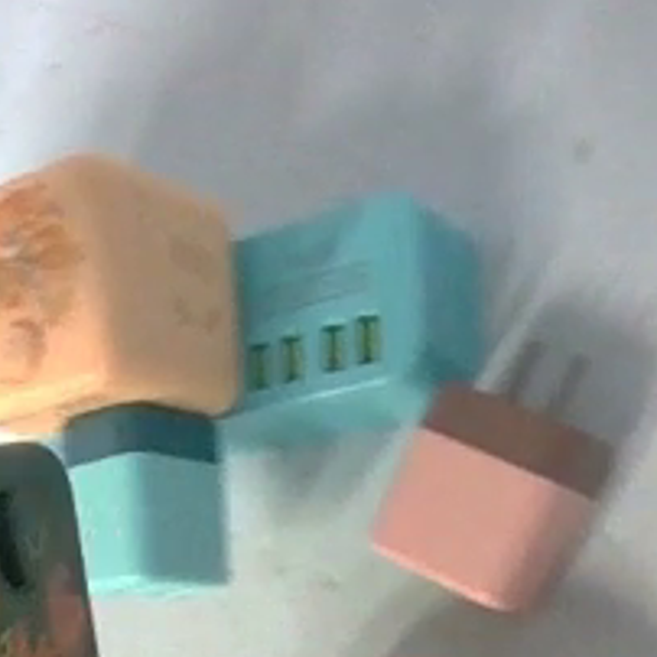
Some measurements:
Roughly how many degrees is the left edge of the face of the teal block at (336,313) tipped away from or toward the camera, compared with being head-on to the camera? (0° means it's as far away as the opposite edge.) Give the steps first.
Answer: Normal (right, down, forward): [-0.49, -0.27, -0.83]
Result: 30° away from the camera
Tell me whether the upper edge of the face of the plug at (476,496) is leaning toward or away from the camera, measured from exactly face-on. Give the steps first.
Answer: Normal (right, down, forward): [-0.51, -0.26, -0.82]
Result: away from the camera
